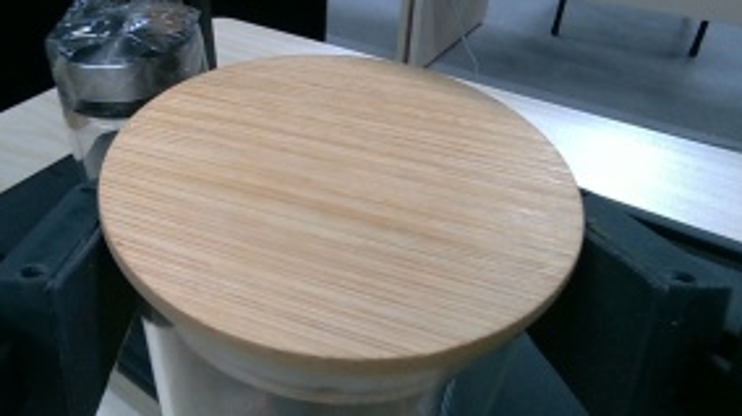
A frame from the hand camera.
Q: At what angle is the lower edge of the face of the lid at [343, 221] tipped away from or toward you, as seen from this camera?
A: 46 degrees toward
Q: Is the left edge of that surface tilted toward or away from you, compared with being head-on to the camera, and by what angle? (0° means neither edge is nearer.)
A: 9 degrees toward
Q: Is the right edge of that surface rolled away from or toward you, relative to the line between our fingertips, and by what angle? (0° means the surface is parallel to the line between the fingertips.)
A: 1 degree away
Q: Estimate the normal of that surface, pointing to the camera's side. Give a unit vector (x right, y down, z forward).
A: x=0.13, y=-0.73, z=-0.67
